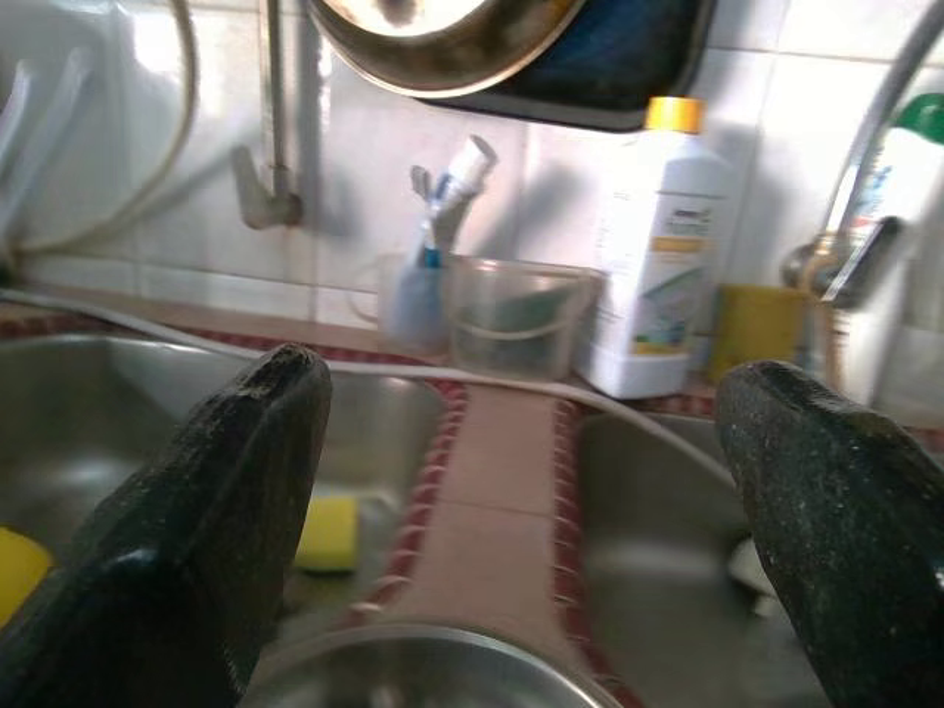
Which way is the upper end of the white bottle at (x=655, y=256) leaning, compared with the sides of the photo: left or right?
Right.
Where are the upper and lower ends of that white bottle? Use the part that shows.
(x=679, y=98) and (x=633, y=400)
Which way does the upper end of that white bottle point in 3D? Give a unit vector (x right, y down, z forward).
[0.07, -0.95, -0.30]
